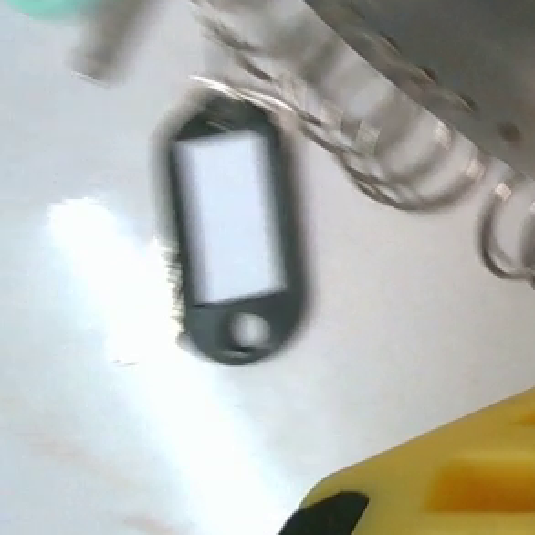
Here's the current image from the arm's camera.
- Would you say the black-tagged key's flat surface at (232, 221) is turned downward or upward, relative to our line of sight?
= upward
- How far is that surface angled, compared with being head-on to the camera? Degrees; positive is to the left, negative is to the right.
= 22
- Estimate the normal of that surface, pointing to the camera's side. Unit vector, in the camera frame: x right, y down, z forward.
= x=-0.33, y=-0.08, z=-0.94
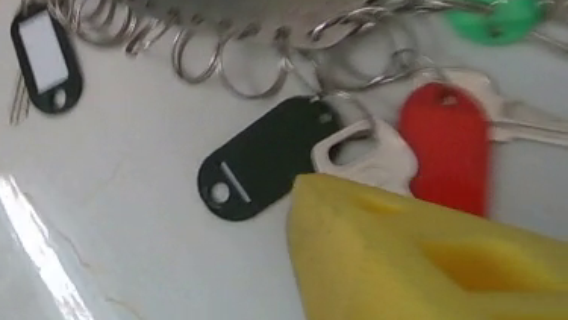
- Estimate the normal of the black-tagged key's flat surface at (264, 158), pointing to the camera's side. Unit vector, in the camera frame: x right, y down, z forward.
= x=-0.17, y=-0.15, z=-0.97
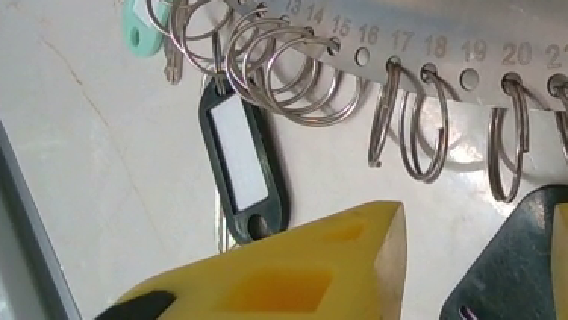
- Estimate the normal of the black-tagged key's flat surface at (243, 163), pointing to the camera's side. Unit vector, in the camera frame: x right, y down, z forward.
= x=-0.75, y=0.07, z=-0.66
